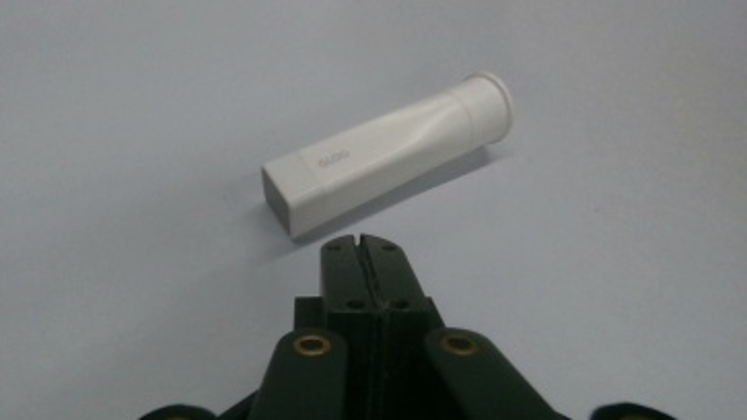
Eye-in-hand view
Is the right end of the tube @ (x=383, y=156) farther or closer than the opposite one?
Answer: farther
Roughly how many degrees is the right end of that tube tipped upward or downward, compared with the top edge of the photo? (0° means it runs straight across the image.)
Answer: upward by 24°
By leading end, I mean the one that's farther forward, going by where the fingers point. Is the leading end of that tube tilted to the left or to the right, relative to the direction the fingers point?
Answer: to the right
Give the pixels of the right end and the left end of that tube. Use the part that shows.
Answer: (x=510, y=100) and (x=269, y=206)
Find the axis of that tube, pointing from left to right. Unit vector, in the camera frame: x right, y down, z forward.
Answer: [0.83, -0.39, 0.40]
